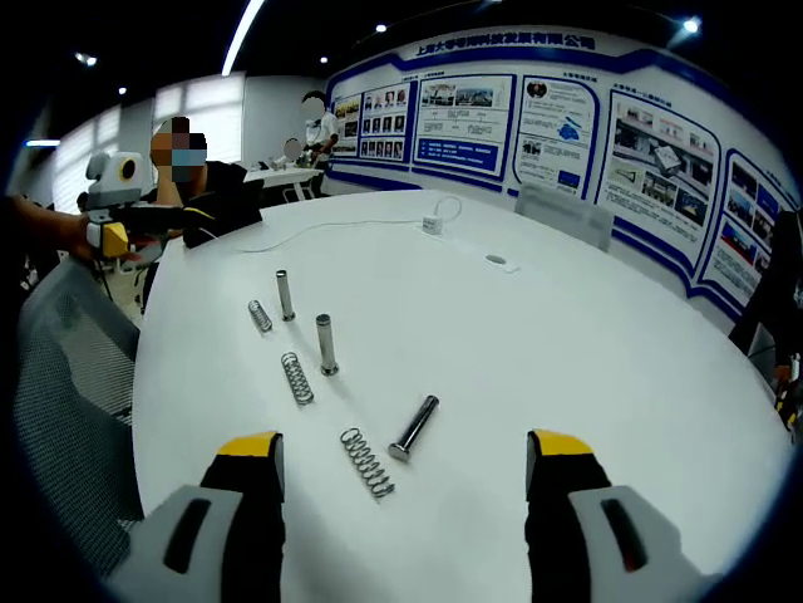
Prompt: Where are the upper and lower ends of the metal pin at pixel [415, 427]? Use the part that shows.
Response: [434, 396] and [395, 458]

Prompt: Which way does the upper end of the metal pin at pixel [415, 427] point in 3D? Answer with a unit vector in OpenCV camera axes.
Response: x=0.48, y=-0.43, z=0.77

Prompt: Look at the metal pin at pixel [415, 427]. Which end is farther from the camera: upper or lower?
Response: upper

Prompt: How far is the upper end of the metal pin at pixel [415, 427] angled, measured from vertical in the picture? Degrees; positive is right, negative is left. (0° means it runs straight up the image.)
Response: 32

